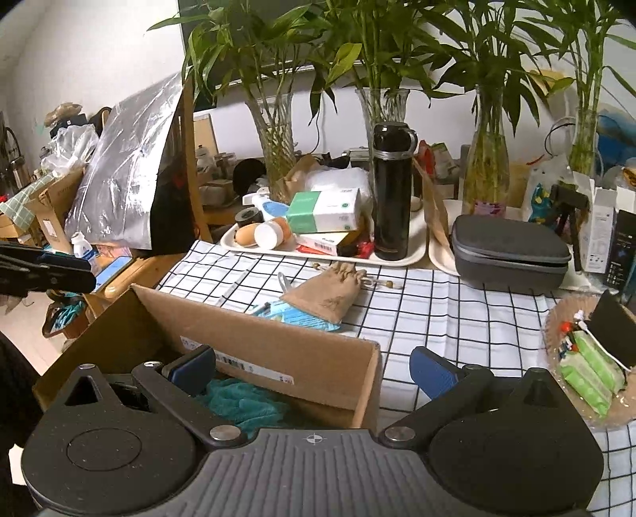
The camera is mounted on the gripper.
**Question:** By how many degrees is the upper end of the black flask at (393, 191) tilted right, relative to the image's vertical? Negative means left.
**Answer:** 2

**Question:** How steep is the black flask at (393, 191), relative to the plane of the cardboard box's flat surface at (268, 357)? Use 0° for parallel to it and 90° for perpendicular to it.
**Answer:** 9°

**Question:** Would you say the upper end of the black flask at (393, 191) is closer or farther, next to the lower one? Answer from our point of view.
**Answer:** closer

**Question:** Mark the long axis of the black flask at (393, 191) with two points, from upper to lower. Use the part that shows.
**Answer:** (394, 122) and (389, 260)

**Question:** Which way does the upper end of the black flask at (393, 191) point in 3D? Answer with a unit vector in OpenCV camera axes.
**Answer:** x=-0.08, y=-0.81, z=-0.58

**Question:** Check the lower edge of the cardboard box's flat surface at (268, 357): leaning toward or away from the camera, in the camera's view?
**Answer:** away from the camera

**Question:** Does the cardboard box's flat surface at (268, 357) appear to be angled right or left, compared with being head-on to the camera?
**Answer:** left

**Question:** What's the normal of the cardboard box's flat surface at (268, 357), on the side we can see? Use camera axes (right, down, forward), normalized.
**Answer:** x=-0.38, y=0.43, z=-0.82

